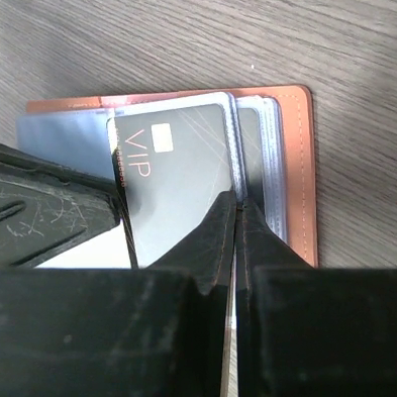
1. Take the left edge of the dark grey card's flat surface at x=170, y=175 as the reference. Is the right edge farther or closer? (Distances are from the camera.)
closer
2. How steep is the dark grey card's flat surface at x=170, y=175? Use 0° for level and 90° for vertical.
10 degrees
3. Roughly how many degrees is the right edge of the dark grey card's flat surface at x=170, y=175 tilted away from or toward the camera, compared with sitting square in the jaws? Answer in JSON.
{"direction": "toward", "degrees": 24}
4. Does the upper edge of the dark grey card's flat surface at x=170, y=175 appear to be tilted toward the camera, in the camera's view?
yes
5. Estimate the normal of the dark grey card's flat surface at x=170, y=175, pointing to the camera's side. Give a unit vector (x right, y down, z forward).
[-0.50, 0.31, -0.81]
